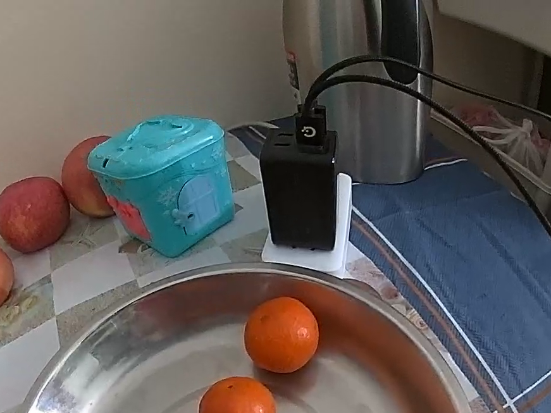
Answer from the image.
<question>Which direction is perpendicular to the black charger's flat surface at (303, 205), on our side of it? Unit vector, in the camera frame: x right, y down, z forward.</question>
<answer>(-0.17, 0.59, -0.79)</answer>
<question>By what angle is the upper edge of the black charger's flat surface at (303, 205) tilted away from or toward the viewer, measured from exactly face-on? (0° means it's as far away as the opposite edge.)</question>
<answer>Toward by 36°</answer>
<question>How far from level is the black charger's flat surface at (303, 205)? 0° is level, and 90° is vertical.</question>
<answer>88°</answer>
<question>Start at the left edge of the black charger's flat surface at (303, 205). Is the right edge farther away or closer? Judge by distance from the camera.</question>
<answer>Closer</answer>
